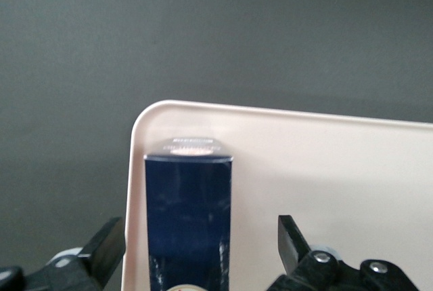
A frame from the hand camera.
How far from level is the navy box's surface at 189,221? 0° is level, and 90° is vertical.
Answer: 5 degrees
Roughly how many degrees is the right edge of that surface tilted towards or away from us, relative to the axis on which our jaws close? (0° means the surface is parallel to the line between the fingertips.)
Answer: Away by 2 degrees
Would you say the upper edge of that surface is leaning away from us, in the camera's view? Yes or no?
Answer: No
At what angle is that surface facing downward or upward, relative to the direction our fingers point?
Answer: Up by 2 degrees
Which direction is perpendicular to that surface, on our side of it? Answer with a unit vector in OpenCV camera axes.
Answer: [0.03, 0.18, -0.98]
